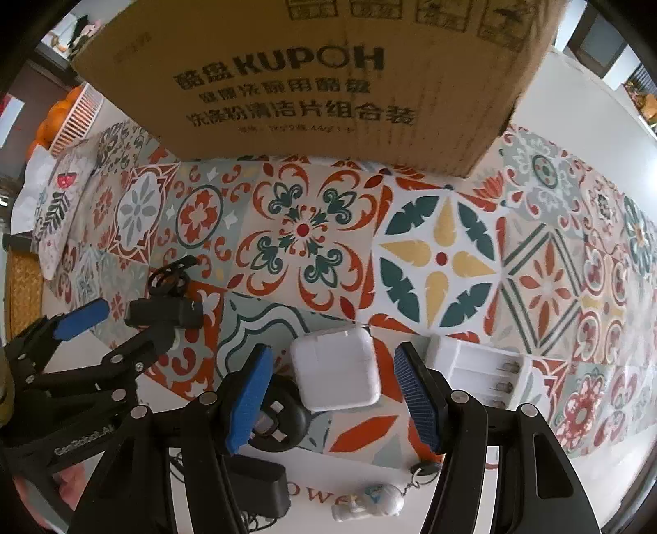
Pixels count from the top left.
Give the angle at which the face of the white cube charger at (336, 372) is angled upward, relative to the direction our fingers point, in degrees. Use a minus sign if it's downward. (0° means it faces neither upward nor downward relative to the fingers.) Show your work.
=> Normal (right, down, forward): x=-0.19, y=-0.12, z=-0.98
Fingers: x=0.01, y=-0.20, z=0.98
Result: 18
